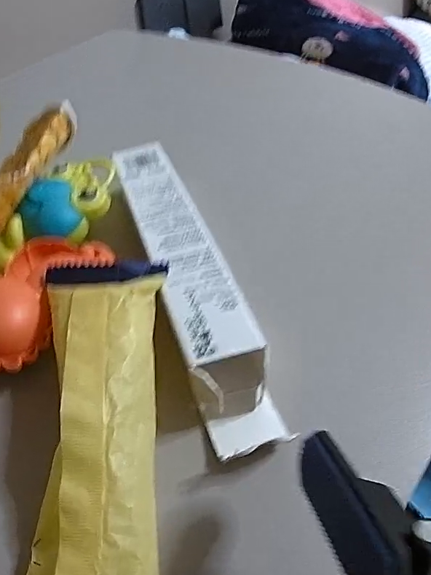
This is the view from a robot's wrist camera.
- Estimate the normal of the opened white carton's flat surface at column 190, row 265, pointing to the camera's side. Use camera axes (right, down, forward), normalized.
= x=0.02, y=-0.68, z=-0.73
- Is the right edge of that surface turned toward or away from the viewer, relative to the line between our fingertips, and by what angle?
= toward by 6°
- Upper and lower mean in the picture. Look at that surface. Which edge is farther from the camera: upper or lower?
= upper
